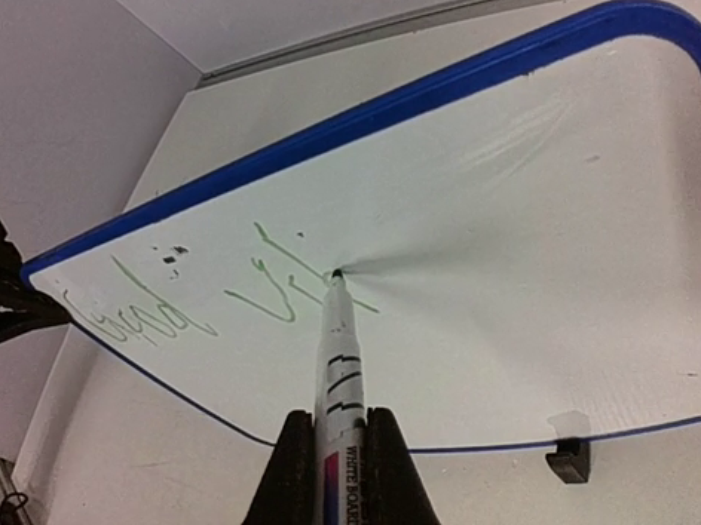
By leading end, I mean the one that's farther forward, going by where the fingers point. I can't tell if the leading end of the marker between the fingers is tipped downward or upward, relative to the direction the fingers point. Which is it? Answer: down
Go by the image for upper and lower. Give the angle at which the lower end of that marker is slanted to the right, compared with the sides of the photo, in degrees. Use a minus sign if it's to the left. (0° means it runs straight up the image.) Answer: 0
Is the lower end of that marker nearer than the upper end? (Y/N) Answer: Y
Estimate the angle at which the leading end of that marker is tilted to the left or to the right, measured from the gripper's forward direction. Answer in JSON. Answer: {"direction": "none", "degrees": 0}
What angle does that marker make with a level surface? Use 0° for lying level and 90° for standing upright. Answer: 27°
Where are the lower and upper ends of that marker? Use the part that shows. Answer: [340, 524] and [339, 270]
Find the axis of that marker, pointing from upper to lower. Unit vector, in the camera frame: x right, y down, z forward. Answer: [0.02, 0.43, -0.90]
